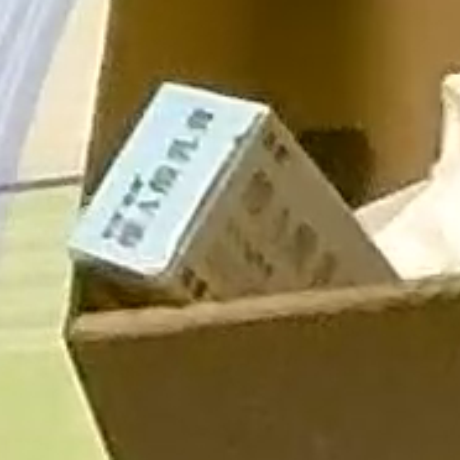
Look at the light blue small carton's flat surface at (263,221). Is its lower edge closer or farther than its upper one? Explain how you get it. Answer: Normal (right, down, forward): x=0.74, y=0.21, z=-0.64
Result: farther
